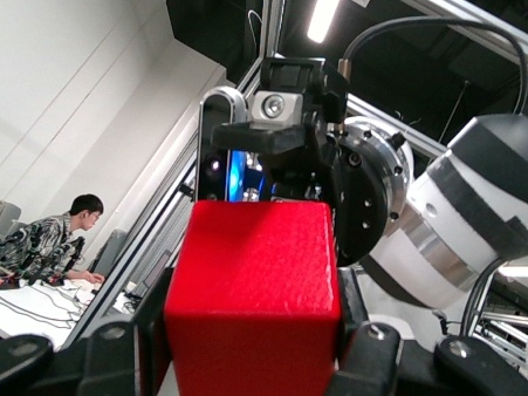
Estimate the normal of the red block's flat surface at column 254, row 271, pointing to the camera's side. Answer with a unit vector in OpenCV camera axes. [-0.01, -0.80, -0.60]
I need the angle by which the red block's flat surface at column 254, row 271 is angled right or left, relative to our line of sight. 2 degrees left.
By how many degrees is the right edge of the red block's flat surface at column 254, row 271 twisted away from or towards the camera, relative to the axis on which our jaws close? 2 degrees away.
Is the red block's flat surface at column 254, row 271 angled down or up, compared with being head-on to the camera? Up.
